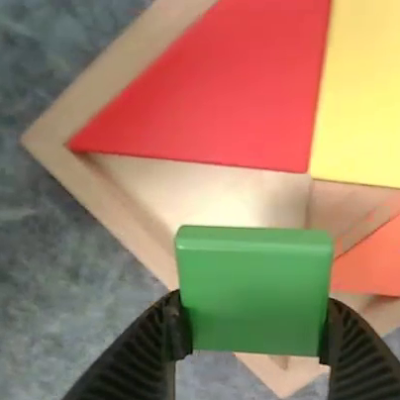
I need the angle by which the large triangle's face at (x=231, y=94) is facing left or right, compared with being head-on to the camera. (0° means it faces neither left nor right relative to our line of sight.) 5° left
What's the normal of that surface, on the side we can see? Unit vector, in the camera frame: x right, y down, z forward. x=-0.15, y=0.29, z=-0.94
